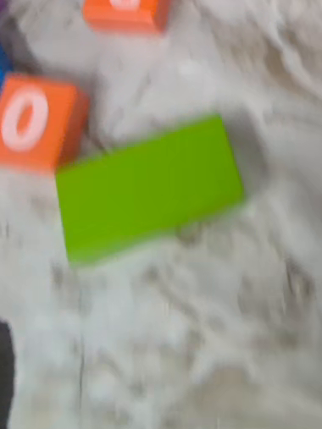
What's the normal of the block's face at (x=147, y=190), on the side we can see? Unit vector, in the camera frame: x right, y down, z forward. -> (-0.26, -0.16, -0.95)
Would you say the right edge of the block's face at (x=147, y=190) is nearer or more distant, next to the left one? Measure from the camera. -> Nearer
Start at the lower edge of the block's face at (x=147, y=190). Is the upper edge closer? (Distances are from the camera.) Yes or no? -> No
